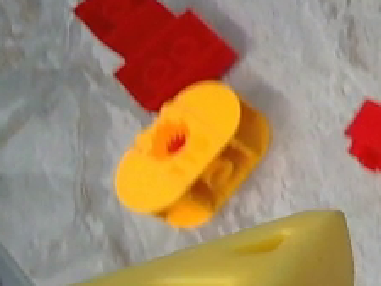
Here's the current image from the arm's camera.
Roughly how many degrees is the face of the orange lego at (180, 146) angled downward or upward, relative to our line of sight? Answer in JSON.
{"direction": "up", "degrees": 24}
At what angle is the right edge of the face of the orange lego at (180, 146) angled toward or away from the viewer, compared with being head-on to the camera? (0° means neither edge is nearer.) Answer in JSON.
{"direction": "toward", "degrees": 31}
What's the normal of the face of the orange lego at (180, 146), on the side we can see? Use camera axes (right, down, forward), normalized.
[-0.48, -0.35, -0.80]
